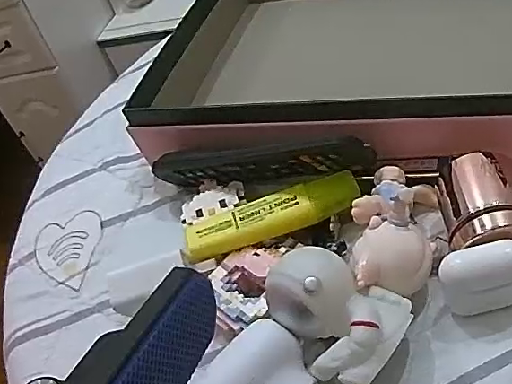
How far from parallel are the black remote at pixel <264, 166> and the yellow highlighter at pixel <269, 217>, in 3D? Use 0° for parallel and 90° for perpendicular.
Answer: 31°.
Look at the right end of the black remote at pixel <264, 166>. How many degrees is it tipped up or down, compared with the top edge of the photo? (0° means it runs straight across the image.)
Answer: 5° up.
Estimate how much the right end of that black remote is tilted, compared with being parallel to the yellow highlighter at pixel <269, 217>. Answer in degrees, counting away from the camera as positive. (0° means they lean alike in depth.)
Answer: -28
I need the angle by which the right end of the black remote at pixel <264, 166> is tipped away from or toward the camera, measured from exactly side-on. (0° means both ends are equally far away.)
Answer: 31° toward.
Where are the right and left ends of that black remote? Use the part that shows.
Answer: <377, 156> and <152, 175>
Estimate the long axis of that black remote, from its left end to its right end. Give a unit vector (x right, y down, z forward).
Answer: x=0.86, y=-0.06, z=-0.51
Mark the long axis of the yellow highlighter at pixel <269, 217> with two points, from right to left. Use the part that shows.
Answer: <358, 184> and <180, 249>
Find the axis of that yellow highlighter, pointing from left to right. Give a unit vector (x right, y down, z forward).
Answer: x=0.94, y=-0.34, z=-0.06
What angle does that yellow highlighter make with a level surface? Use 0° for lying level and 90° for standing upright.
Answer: 4°.
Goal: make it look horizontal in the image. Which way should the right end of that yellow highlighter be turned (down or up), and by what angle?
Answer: Turn it 20° down.
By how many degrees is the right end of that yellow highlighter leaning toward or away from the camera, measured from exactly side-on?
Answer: 3° toward.
